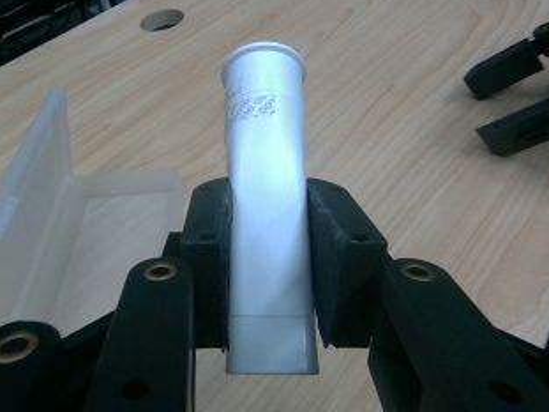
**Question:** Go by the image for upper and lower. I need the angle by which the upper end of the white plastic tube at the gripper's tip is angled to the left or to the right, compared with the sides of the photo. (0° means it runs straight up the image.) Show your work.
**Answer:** Ends: upper <263, 42>; lower <273, 373>
Result: To the left by 2°

